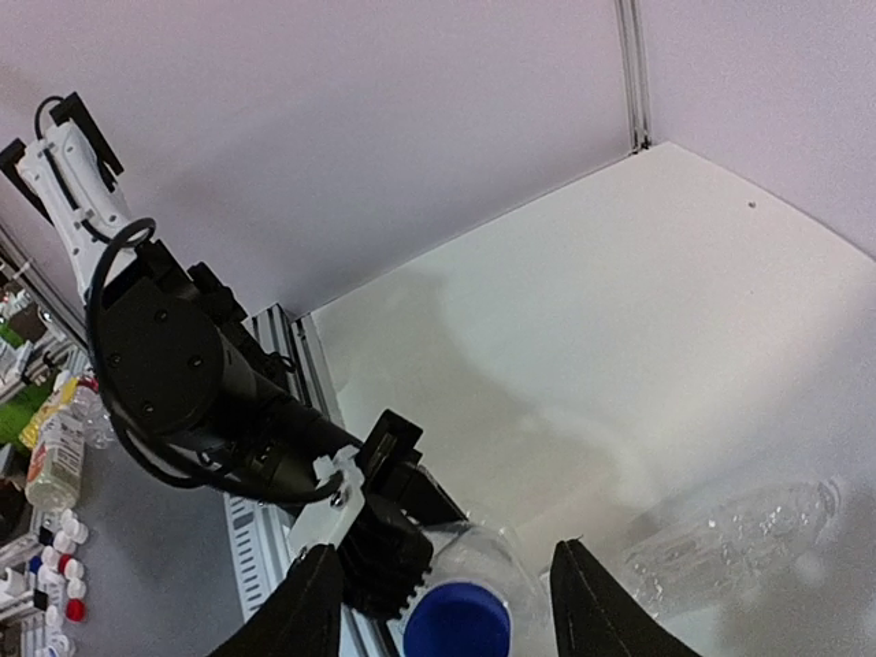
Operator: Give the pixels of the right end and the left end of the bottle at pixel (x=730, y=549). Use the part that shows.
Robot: (x=840, y=492) and (x=616, y=593)
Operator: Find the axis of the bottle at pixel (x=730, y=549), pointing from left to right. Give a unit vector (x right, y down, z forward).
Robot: (0.95, -0.28, -0.10)
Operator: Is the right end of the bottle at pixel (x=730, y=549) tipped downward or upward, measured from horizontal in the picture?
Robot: upward
